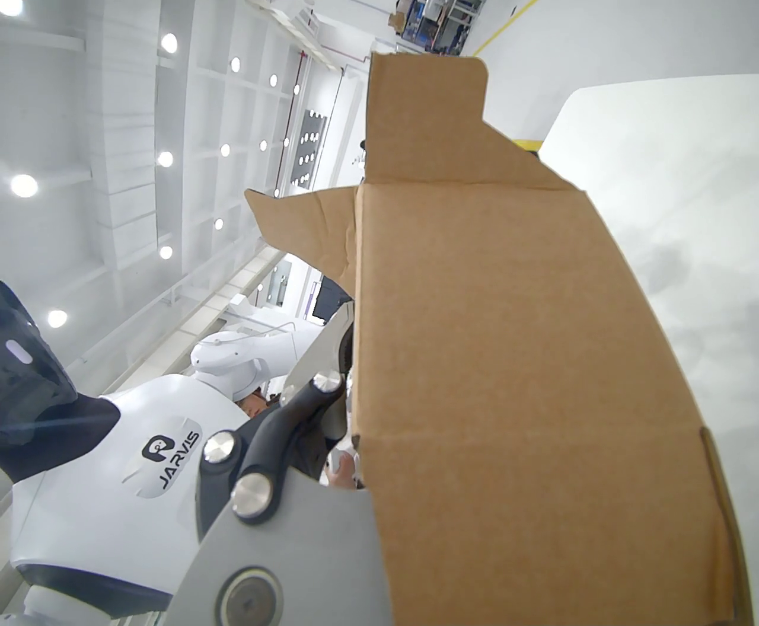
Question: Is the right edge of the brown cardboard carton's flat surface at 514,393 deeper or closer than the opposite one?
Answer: Deeper

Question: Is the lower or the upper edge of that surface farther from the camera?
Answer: Upper

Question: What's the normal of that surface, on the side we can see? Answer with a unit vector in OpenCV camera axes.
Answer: x=0.07, y=-0.47, z=-0.88

